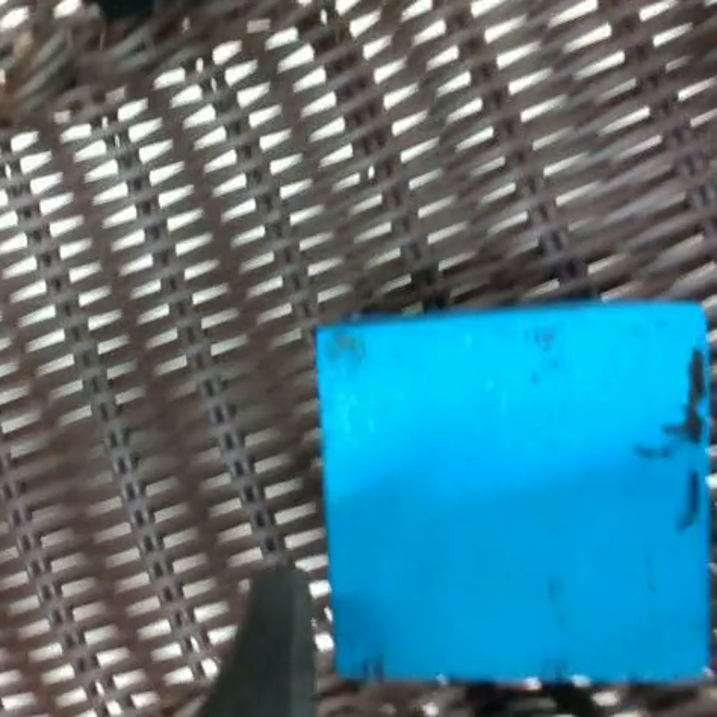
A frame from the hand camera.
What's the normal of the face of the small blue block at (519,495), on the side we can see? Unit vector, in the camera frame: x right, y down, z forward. [-0.05, 0.00, -1.00]
